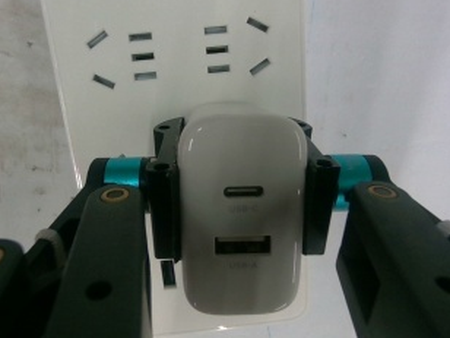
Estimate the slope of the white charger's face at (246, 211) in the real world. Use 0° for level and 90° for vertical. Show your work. Normal (right, down, forward): x=0.06, y=0.20, z=-0.98
Up: x=0.11, y=0.24, z=-0.96
Result: 4°
